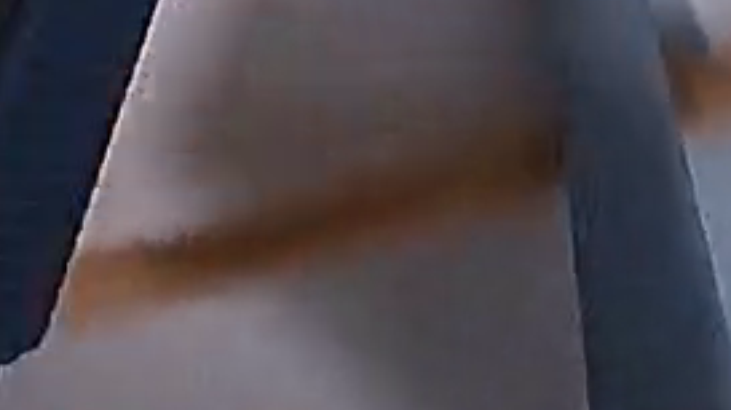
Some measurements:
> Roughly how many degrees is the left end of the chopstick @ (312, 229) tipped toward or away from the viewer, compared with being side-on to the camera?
Away by 15 degrees.
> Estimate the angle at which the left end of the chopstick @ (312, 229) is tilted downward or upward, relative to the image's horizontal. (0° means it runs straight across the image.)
Down by 17 degrees.
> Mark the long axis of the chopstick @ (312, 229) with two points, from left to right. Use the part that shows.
(52, 301) and (568, 143)
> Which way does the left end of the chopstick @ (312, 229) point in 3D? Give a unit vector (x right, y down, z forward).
x=-0.92, y=0.33, z=0.21
